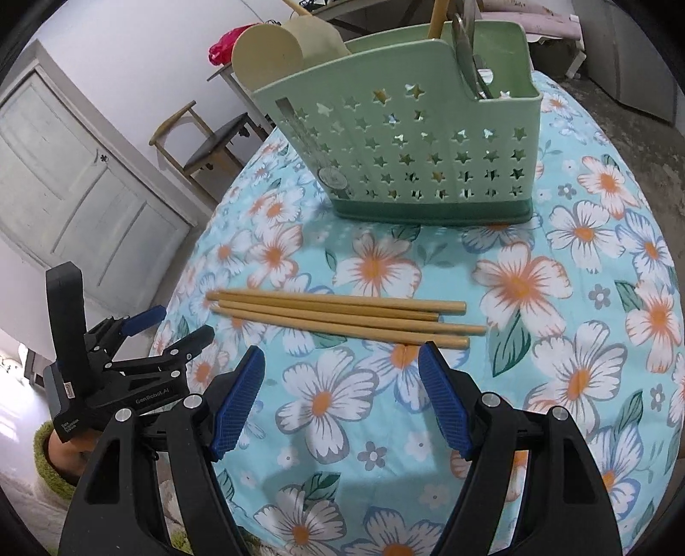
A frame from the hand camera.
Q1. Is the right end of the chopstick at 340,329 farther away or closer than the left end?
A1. closer

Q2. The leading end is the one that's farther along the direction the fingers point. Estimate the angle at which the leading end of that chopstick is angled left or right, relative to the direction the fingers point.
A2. left by 61°

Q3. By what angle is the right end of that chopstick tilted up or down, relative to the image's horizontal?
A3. down by 7°

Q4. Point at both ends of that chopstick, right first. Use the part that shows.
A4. 469,342 and 211,308

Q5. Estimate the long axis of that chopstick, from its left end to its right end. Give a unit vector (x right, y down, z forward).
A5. [0.88, 0.02, -0.47]

